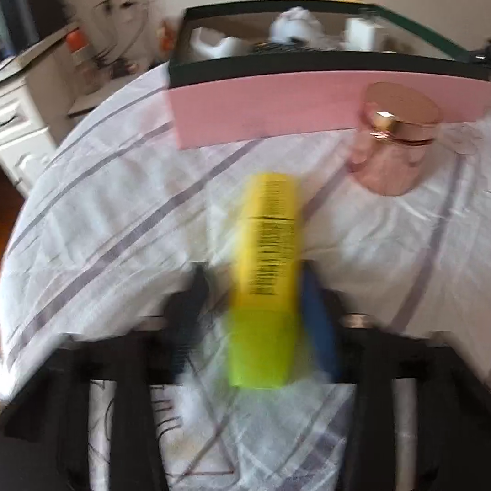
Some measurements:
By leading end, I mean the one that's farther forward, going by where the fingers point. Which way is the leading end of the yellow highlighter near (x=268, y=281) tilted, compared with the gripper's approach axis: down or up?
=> Up
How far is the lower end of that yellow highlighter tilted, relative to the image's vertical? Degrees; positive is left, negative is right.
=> 2
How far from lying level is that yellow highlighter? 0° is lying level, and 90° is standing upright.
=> 3 deg
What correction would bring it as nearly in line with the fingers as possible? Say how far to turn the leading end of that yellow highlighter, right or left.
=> Turn it 5 deg left
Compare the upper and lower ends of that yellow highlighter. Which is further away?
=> Upper
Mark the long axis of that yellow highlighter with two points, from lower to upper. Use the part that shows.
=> (x=262, y=388) and (x=271, y=173)
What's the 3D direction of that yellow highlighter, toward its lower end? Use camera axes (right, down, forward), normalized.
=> (-0.08, 0.88, -0.48)
